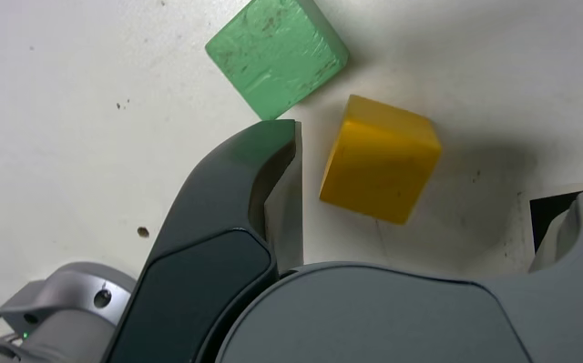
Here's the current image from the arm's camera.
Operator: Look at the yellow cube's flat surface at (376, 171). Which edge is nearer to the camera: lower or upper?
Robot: Upper.
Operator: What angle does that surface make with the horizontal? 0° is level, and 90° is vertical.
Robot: 2 degrees.
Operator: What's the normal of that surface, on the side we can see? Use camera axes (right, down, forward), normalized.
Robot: (-0.20, 0.44, -0.87)
